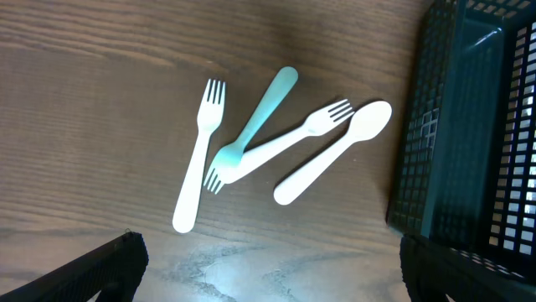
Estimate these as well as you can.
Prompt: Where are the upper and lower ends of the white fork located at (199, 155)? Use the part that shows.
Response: (218, 80) and (180, 232)

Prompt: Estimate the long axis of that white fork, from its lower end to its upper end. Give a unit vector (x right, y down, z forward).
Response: [0.22, -0.97, 0.10]

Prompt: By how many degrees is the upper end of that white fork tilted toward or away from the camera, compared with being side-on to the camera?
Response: away from the camera by 2 degrees

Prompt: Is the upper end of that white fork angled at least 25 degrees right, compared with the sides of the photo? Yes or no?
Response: no

